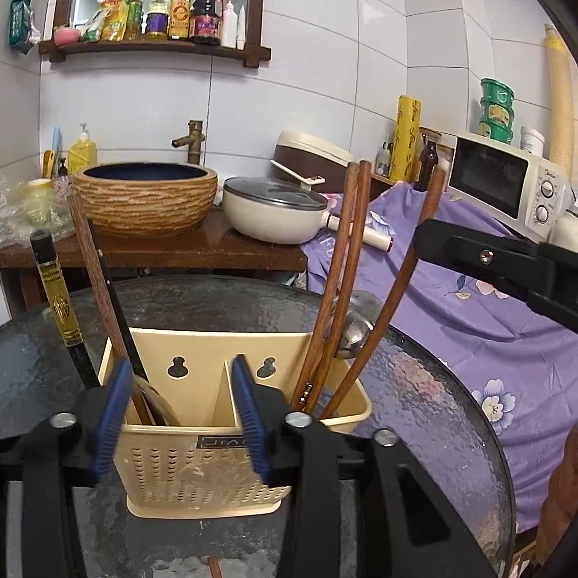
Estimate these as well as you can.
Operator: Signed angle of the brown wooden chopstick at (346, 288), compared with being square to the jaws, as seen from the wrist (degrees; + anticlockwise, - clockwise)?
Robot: -10
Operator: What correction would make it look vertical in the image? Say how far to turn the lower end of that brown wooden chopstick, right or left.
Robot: turn it 13 degrees right
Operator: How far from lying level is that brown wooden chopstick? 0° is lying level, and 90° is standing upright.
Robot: 68 degrees
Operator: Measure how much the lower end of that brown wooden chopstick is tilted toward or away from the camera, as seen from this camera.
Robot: 3 degrees away
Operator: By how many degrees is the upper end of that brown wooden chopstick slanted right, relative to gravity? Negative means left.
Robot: -7
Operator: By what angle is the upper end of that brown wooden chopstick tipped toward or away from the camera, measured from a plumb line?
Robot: 21 degrees away
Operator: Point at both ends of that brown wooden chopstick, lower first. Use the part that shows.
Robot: (307, 412) and (365, 160)
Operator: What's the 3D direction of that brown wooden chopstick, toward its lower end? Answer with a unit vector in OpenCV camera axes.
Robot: [-0.23, 0.97, 0.09]
